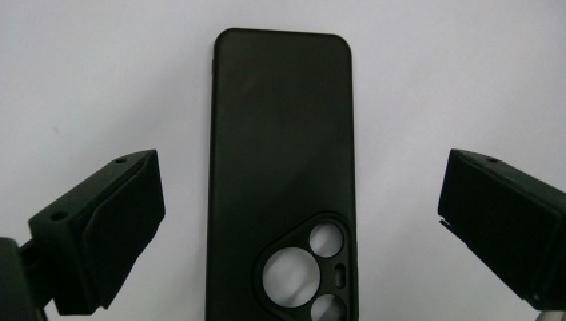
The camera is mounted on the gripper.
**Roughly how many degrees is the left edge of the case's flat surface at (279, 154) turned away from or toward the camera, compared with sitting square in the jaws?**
7 degrees toward

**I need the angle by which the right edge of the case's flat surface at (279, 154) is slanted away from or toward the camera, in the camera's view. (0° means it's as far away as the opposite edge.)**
6 degrees away

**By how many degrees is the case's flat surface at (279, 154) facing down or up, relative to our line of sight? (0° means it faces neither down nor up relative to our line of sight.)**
8 degrees up

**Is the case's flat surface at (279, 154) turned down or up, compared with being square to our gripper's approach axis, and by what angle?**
26 degrees up

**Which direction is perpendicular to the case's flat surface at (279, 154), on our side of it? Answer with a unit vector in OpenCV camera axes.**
(0.12, -0.13, -0.98)

